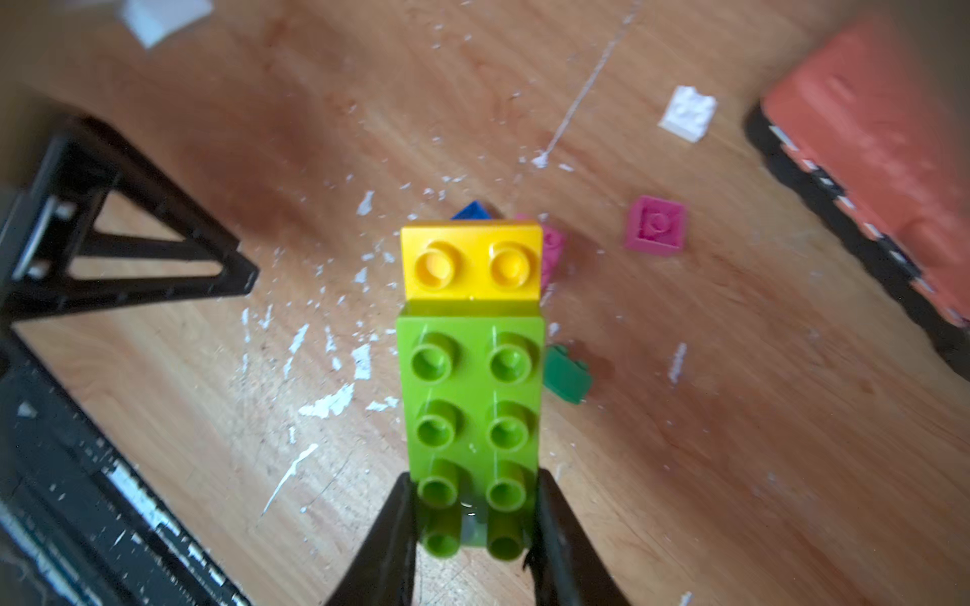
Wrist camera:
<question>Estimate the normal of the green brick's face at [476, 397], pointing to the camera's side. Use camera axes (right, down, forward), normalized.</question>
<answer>(0.00, 0.28, -0.96)</answer>
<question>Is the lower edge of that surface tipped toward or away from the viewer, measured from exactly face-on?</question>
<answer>away</answer>
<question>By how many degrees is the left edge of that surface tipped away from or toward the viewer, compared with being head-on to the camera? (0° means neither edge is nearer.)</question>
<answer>away by 2°</answer>
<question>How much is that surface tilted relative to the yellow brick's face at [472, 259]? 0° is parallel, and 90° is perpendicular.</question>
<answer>2°</answer>
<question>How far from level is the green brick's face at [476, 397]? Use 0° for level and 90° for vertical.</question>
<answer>26°</answer>
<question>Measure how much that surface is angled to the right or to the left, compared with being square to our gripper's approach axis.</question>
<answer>left by 1°</answer>
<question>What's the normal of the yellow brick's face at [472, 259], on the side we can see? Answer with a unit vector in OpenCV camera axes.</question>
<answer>(-0.03, 0.27, -0.96)</answer>
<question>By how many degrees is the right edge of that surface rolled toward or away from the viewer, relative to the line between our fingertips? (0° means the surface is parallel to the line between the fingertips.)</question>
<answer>toward by 3°</answer>
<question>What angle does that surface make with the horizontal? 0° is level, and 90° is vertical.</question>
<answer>25°</answer>
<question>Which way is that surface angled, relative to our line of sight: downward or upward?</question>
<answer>down</answer>
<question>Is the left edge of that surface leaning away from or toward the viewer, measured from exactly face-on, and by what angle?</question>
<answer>away by 4°</answer>
